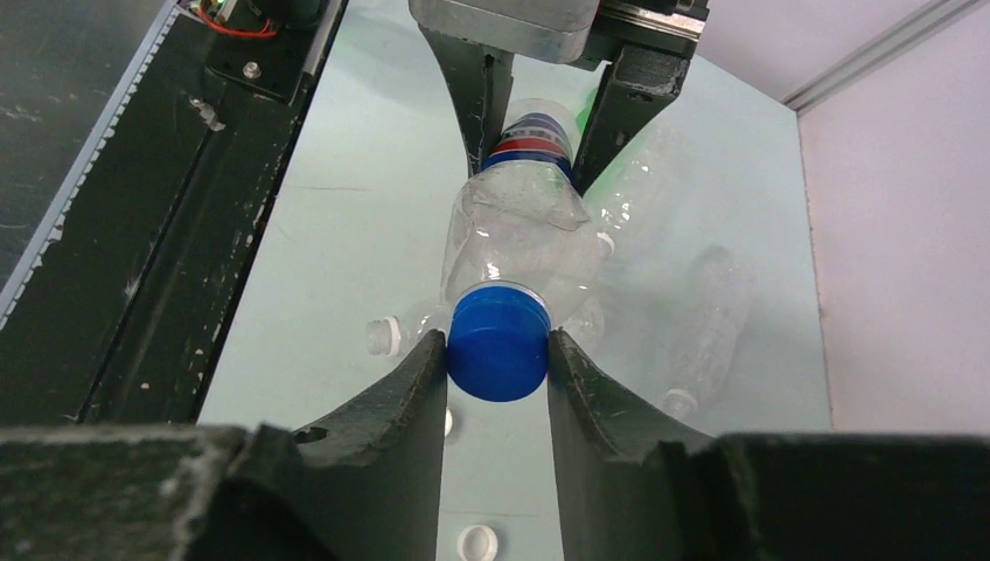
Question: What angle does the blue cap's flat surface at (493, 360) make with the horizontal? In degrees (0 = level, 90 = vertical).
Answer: 51 degrees

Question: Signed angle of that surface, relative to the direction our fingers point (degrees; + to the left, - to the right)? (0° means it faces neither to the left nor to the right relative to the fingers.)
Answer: 1

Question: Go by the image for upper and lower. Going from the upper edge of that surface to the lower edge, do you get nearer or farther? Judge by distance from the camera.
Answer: farther

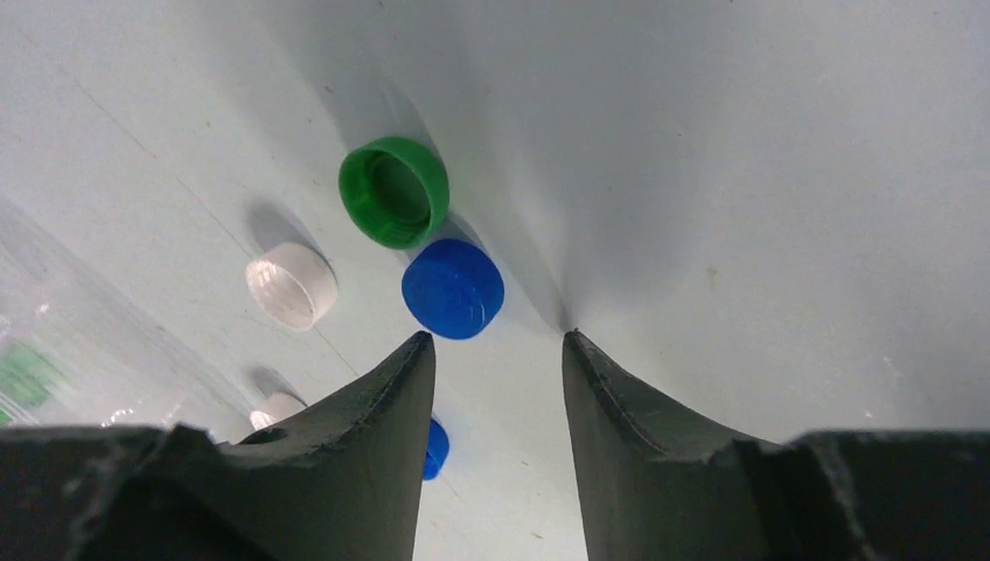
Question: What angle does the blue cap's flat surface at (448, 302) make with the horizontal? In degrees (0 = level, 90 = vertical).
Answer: 8 degrees

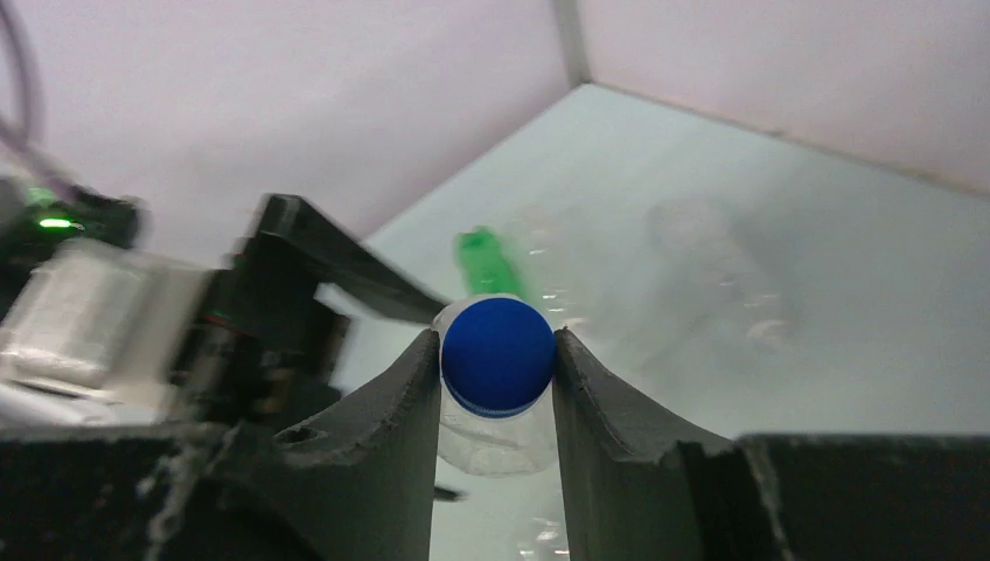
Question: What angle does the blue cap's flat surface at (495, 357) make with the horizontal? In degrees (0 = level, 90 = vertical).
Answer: 27 degrees

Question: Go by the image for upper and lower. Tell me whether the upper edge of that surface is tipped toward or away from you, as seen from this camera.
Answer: away

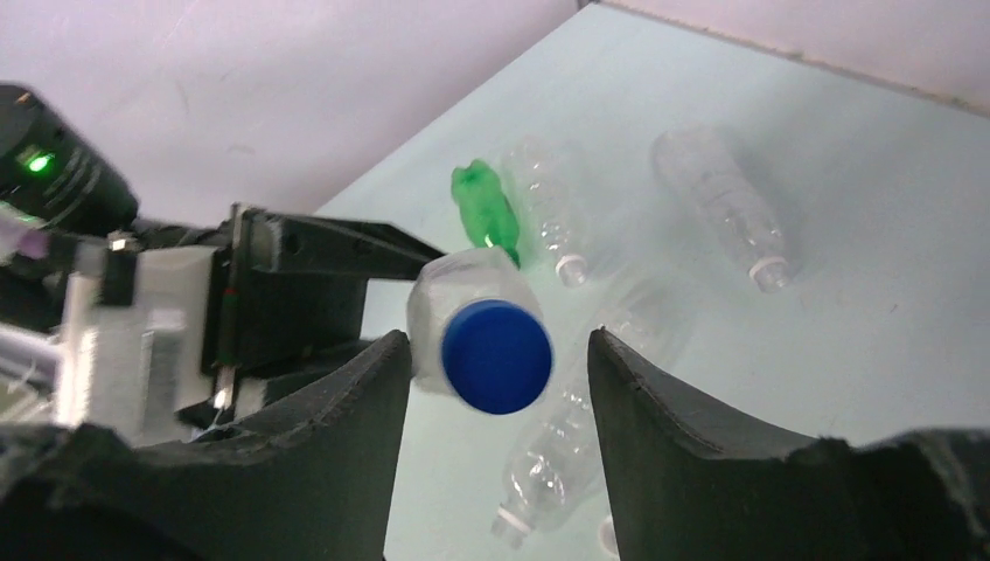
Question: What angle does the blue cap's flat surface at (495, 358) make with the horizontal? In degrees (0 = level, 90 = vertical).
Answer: 53 degrees

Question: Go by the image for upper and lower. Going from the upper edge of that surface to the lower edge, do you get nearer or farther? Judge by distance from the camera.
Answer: farther

